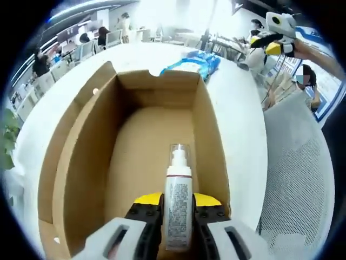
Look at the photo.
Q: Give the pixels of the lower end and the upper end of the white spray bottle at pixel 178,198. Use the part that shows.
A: 177,251 and 179,144
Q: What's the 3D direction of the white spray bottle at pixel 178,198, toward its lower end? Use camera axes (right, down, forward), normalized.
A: (-0.05, 0.67, -0.74)
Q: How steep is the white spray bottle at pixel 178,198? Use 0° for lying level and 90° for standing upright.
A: 12°
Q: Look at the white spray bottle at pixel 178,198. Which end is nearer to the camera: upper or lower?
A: lower
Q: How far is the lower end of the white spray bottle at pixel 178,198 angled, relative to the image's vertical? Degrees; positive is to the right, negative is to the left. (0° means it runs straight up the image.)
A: -1
